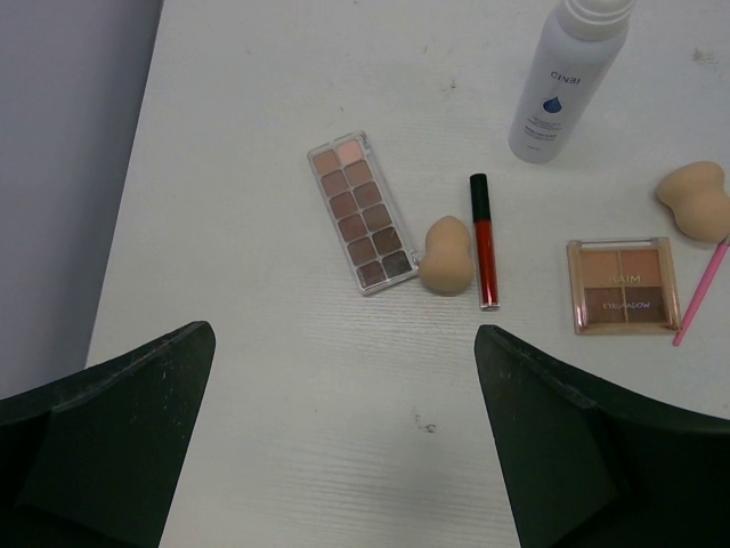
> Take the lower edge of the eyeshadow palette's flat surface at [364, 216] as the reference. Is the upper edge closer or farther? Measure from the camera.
Farther.
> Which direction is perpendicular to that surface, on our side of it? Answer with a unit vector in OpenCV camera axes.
x=-0.15, y=-0.23, z=-0.96
